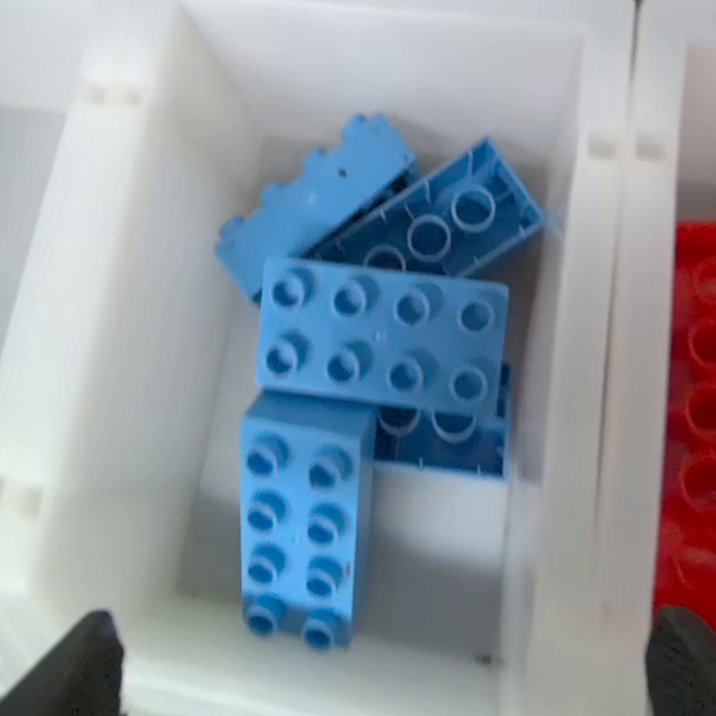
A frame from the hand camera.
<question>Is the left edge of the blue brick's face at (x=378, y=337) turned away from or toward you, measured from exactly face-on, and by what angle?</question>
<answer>Away by 7 degrees.</answer>
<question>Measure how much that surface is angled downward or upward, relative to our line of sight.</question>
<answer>Down by 6 degrees.</answer>
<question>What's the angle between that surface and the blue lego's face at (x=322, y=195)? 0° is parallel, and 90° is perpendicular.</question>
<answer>16 degrees.</answer>
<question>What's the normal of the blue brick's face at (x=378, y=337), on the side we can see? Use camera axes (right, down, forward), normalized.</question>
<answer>[-0.15, 0.13, -0.98]</answer>
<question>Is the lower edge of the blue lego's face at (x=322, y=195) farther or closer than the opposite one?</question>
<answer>Closer.</answer>
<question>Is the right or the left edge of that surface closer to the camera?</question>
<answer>Right.</answer>
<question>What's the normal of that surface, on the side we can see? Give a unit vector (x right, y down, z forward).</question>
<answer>[-0.19, -0.14, -0.97]</answer>
